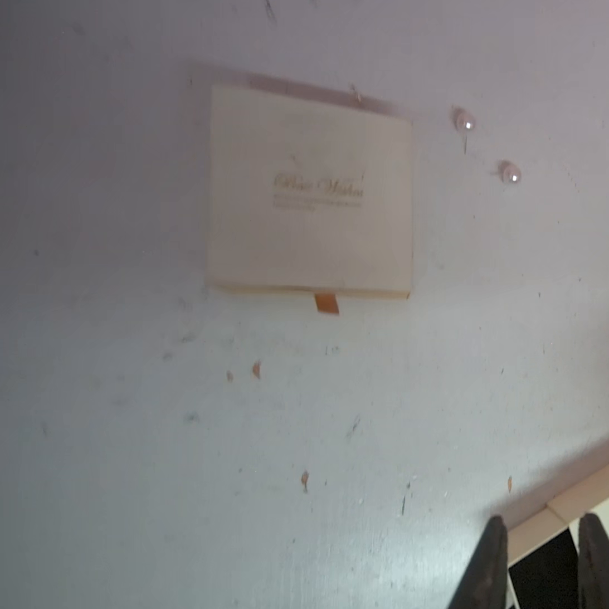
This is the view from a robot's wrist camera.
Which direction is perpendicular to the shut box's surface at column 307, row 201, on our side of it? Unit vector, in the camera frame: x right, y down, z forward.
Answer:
(-0.14, -0.12, -0.98)
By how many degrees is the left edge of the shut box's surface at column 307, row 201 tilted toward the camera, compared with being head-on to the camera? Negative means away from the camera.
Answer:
-7
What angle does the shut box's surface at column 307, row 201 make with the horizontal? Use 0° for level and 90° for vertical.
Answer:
1 degree
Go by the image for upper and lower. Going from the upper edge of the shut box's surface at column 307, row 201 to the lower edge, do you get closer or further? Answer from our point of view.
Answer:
closer
